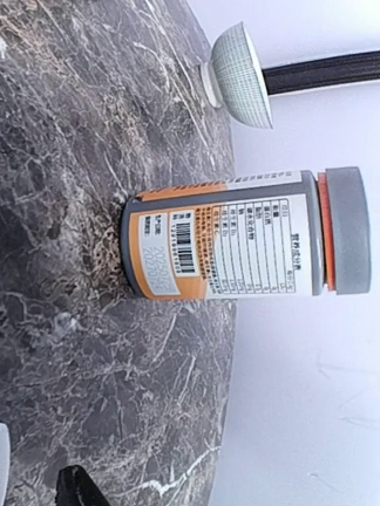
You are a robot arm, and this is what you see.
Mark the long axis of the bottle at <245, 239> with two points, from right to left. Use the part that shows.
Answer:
<370, 229> and <121, 251>
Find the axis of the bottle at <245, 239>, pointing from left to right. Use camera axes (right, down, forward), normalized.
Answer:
(0.95, -0.08, -0.29)
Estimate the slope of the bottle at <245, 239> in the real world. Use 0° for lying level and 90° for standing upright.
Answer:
89°.
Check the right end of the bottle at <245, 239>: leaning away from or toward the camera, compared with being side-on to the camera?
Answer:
Toward the camera.
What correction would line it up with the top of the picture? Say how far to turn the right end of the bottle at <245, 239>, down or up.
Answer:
Turn it 5° down.
